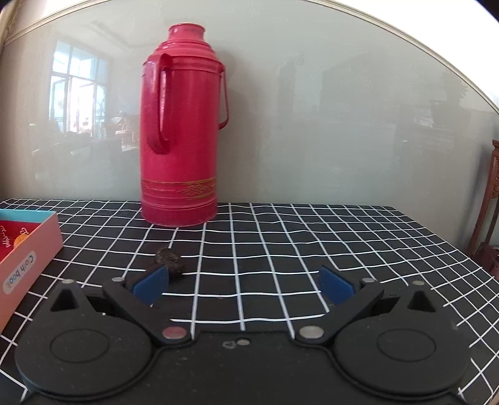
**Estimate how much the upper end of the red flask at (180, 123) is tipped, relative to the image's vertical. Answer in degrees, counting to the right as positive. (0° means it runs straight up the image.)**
4

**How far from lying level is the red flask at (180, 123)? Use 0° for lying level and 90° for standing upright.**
88°.

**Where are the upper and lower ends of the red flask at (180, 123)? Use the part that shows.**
(191, 23) and (178, 226)

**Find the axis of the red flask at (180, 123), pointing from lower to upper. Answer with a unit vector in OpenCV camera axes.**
x=0.11, y=-0.93, z=-0.34

